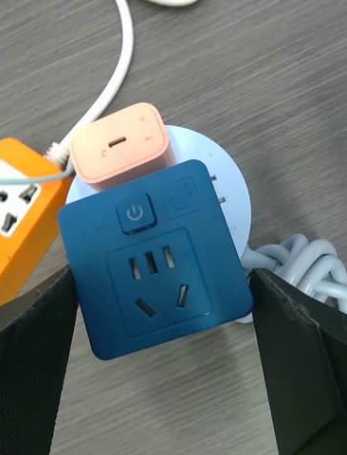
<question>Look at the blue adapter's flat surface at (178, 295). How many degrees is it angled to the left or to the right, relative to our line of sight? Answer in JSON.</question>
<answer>{"direction": "left", "degrees": 3}</answer>
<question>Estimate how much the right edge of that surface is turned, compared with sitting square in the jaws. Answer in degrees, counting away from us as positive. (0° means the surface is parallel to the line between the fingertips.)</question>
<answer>-4</answer>
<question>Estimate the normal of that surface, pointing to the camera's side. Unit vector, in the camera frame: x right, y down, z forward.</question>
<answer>(-0.07, -0.17, -0.98)</answer>
